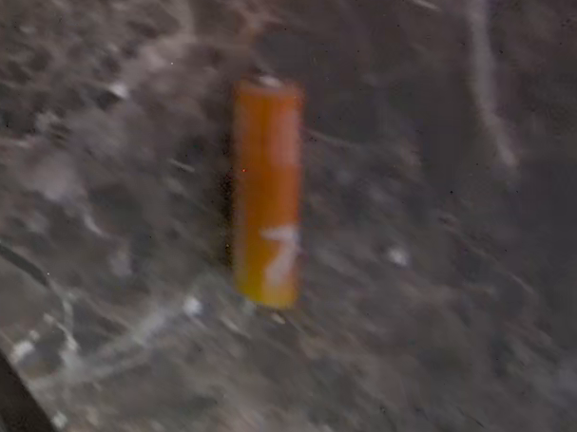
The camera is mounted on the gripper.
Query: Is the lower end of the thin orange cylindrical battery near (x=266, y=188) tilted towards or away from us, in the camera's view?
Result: Away.
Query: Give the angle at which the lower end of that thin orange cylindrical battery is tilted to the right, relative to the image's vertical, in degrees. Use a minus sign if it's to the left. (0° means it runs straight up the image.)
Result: -2
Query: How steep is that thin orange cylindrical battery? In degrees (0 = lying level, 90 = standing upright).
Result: 0°.
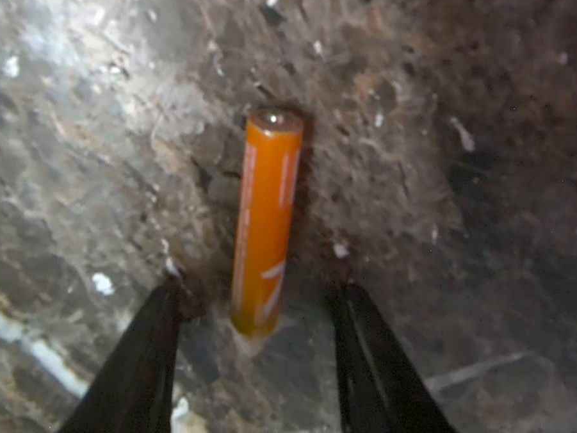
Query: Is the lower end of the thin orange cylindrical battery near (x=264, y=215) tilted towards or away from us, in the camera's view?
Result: Away.
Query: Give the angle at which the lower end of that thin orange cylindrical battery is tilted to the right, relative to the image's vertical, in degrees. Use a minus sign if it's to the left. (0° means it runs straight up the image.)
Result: -6
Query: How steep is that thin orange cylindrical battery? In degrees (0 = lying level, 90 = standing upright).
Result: 3°.
